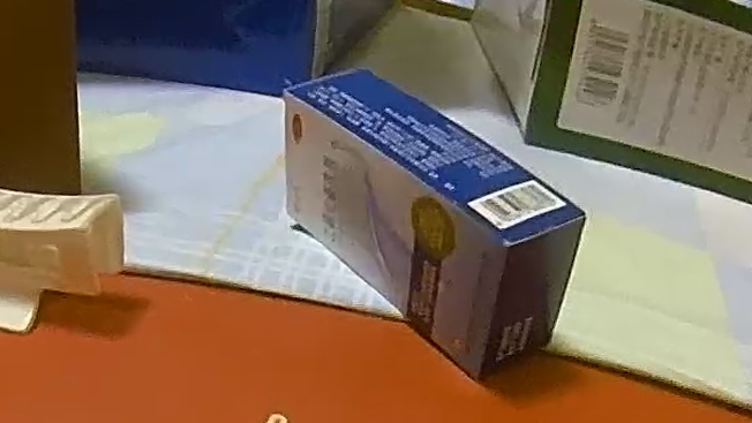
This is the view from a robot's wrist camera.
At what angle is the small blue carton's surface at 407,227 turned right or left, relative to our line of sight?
Left by 53°
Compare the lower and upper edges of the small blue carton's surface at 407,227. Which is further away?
The lower edge
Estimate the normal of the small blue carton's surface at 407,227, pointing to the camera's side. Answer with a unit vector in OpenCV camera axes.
[-0.77, 0.32, -0.55]
